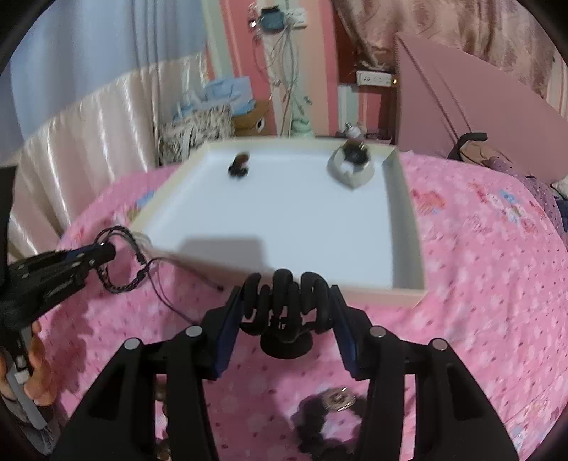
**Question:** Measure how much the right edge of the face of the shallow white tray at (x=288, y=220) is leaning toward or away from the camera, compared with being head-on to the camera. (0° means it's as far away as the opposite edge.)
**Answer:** 8° toward the camera

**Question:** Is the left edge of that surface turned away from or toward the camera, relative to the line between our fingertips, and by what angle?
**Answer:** 7° away from the camera

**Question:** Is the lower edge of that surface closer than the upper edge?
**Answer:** yes

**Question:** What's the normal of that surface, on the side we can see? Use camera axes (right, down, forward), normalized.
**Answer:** (-0.12, -0.65, -0.75)

